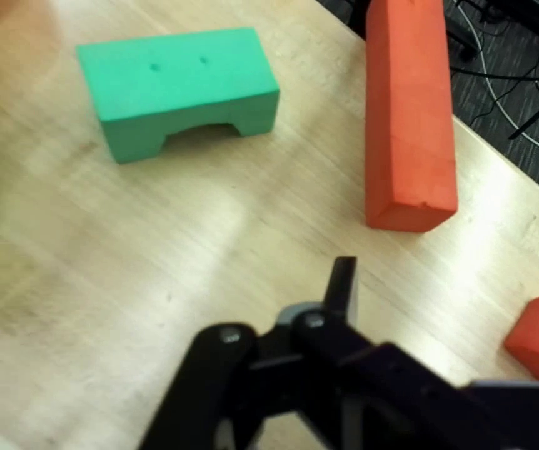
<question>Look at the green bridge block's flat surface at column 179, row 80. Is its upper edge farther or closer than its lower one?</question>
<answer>Farther</answer>
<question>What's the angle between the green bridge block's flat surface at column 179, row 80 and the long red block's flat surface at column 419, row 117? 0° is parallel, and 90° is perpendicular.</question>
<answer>2°</answer>
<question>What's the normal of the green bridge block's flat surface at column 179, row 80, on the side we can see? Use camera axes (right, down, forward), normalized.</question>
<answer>[0.09, -0.33, -0.94]</answer>
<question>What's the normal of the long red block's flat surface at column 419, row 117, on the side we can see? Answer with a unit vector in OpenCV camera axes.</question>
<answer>[0.13, -0.31, -0.94]</answer>
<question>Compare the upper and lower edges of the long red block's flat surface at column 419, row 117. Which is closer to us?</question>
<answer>Lower</answer>
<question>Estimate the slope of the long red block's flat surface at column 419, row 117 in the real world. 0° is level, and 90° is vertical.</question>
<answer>2°</answer>
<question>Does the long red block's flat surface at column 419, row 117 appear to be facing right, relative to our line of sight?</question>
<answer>Yes</answer>
